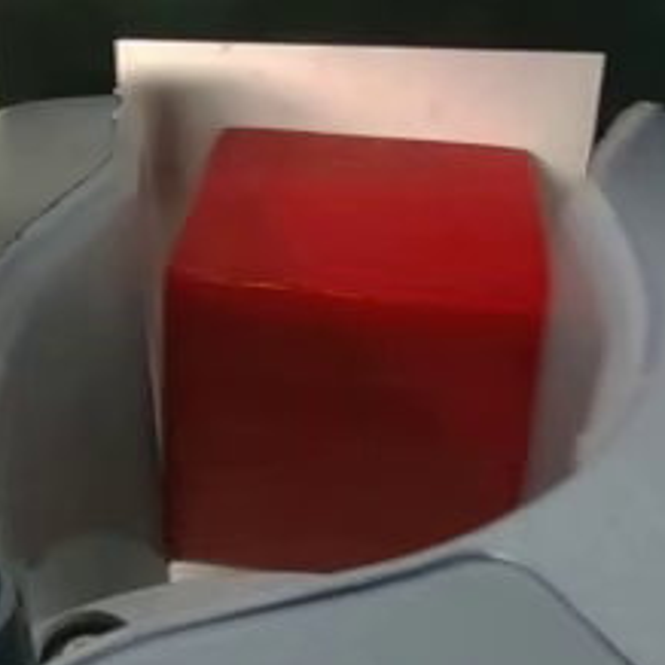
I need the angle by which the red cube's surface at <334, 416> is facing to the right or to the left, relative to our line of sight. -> Left by 5°.
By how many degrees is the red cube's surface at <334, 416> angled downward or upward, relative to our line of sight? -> Down by 30°.
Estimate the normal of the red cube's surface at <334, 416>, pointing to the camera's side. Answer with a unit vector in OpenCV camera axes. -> x=-0.08, y=0.45, z=-0.89
